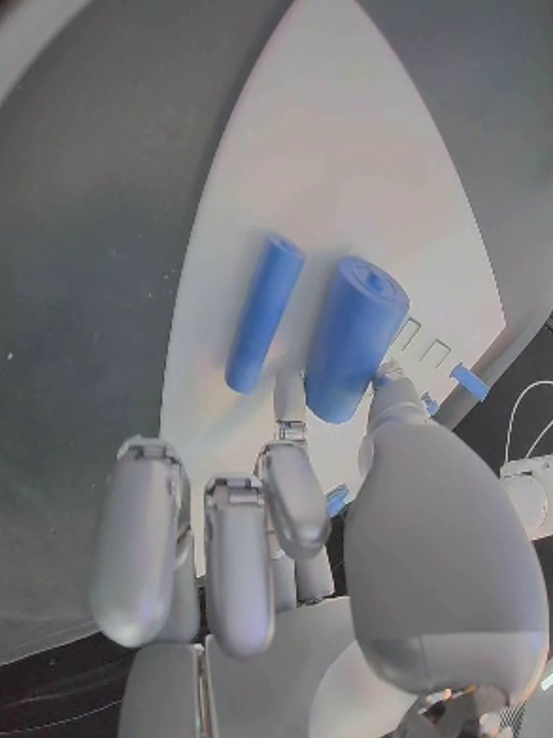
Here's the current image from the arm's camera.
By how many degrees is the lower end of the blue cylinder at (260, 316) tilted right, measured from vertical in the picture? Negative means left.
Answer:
-20
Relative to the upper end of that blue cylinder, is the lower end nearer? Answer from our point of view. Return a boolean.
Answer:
false
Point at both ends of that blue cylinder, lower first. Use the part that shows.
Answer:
(235, 390) and (290, 242)
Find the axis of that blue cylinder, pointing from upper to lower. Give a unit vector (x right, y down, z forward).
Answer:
x=-0.39, y=0.77, z=0.51
